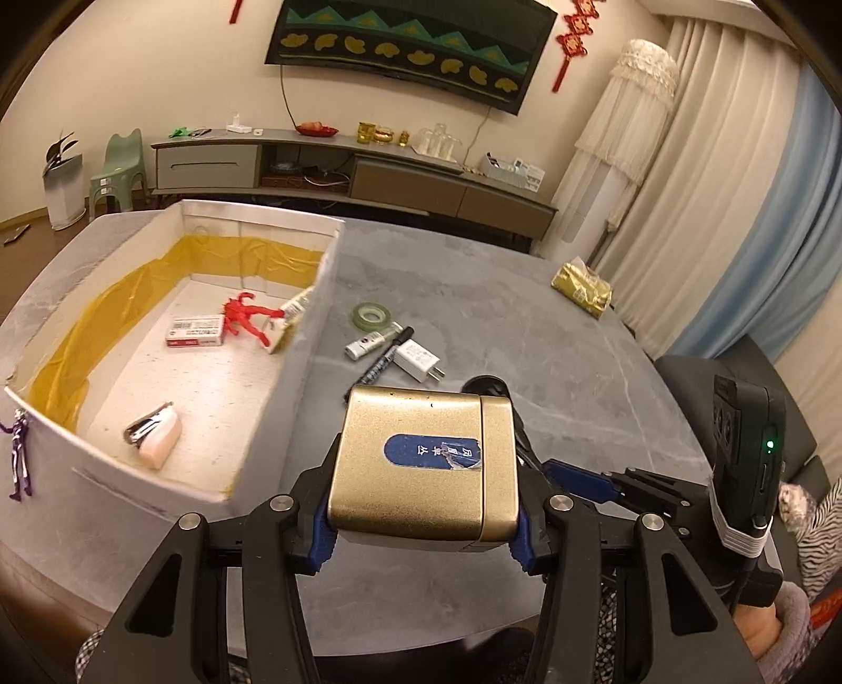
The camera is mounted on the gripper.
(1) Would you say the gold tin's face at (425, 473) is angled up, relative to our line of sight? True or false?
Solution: True.
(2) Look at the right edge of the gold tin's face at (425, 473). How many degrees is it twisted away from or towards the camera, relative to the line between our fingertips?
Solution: Away by 1 deg.
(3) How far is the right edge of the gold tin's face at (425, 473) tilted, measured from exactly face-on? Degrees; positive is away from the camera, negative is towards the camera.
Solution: 3
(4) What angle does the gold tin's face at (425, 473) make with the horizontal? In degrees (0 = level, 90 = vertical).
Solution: 16 deg.
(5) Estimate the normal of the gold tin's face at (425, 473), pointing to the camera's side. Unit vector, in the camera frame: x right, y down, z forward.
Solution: [0.04, -0.64, -0.77]
